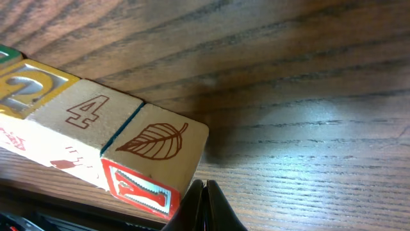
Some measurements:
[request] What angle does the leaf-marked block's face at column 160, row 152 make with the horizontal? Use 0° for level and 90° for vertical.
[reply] 88°
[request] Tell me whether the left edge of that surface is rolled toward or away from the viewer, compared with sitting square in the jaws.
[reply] toward
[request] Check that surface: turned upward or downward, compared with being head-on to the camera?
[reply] up
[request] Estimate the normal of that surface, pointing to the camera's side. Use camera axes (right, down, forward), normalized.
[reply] [0.19, -0.67, -0.72]
